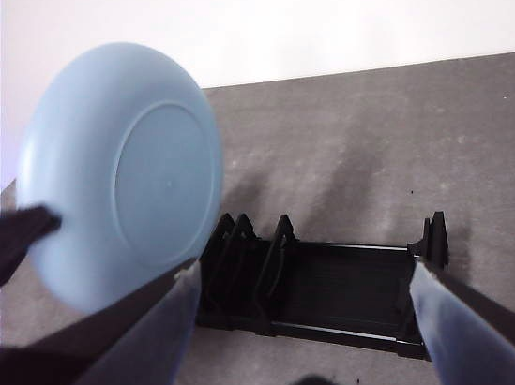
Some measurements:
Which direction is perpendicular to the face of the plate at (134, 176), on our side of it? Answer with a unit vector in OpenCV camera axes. [0.83, 0.06, -0.55]
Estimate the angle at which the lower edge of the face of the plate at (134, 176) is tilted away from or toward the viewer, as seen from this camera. 3 degrees away
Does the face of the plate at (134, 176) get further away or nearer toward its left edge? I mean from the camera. Nearer
